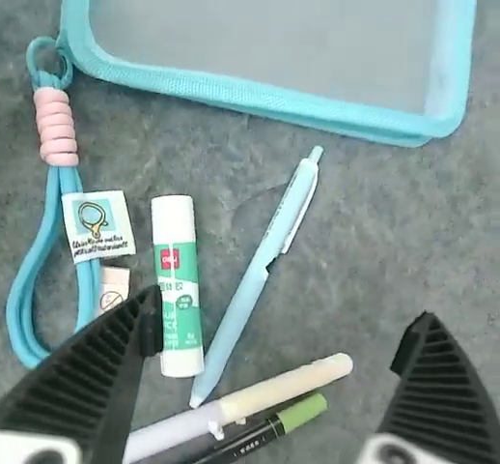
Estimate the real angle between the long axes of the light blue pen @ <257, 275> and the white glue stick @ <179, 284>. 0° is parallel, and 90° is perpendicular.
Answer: 35 deg
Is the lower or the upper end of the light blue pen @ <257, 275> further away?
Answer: upper
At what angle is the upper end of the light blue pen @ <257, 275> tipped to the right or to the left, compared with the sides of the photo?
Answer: 27 deg right
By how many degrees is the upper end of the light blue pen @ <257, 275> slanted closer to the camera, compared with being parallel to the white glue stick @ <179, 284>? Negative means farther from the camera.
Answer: -13
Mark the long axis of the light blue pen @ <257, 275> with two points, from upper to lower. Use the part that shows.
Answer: <322, 147> and <191, 406>
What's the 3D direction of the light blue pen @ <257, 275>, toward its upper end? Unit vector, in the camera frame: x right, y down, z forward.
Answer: [0.44, -0.86, 0.23]
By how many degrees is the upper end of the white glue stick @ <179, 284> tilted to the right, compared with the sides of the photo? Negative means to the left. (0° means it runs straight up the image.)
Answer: -6
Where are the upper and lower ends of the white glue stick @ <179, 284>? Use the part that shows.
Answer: <169, 195> and <188, 377>
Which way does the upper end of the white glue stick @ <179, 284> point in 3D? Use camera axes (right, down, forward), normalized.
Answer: [-0.11, -0.99, 0.04]
